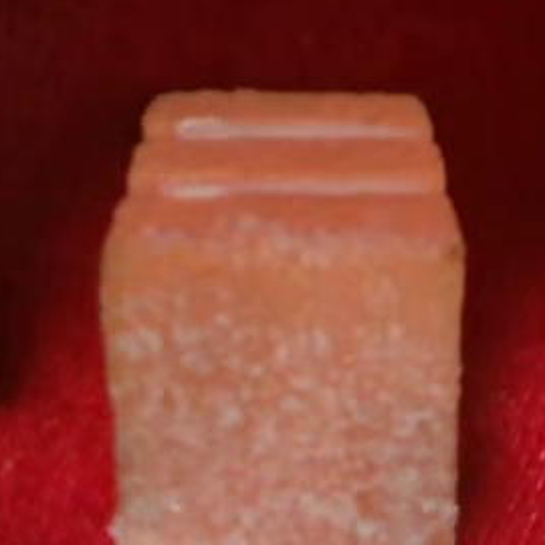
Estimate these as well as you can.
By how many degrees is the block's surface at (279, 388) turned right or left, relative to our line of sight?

7 deg left

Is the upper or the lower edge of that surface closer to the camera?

upper

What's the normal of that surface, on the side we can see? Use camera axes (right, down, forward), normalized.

(-0.11, 0.47, -0.88)

